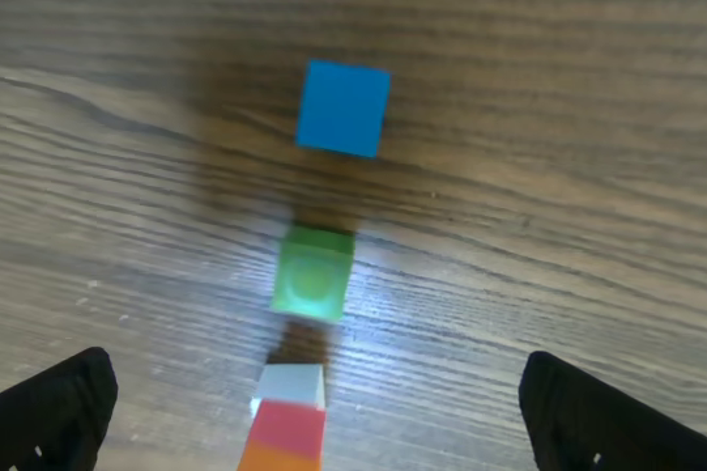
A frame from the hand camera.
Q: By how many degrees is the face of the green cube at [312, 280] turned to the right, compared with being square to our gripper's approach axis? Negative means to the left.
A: -4
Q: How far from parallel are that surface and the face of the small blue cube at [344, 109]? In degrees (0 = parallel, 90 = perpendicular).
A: 2°
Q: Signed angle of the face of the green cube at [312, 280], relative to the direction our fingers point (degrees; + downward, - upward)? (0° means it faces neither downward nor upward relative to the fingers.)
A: -14
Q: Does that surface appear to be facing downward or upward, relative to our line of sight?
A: down
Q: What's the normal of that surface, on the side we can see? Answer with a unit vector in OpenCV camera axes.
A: (0.00, 0.24, -0.97)
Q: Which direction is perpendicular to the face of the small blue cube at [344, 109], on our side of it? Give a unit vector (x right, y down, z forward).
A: (-0.02, 0.22, -0.98)
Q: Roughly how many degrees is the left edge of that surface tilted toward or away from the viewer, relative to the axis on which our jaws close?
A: away by 6°
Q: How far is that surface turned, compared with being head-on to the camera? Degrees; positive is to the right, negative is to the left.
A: -3
